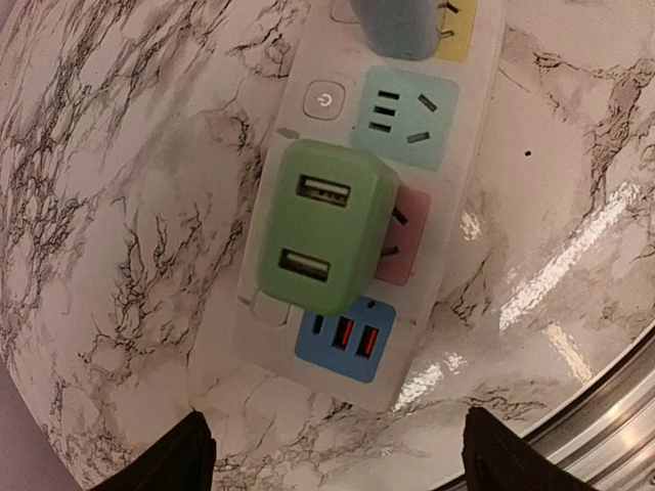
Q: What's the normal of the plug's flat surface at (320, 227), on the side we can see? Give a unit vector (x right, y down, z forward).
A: (-0.28, 0.11, -0.95)
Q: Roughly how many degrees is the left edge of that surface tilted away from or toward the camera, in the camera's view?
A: Away by 17°
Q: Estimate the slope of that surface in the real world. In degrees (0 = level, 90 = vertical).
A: 2°
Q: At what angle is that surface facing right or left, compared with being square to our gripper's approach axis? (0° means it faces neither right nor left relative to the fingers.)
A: Left by 15°
